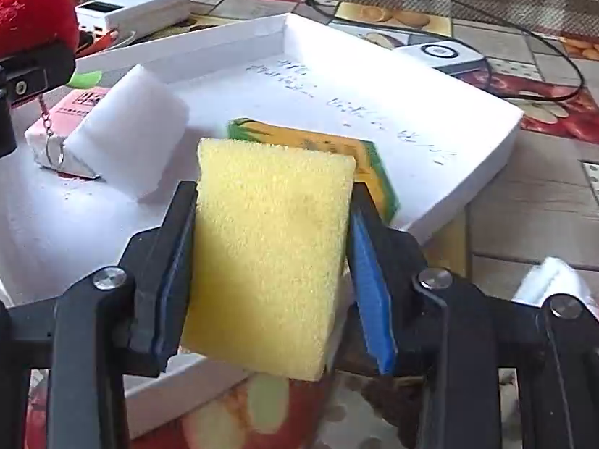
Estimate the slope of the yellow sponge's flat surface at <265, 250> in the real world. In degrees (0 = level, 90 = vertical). 44 degrees
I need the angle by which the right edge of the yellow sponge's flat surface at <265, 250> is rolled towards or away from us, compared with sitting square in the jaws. 5 degrees towards
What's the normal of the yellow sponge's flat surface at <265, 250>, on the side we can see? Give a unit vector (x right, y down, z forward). (-0.02, -0.03, -1.00)
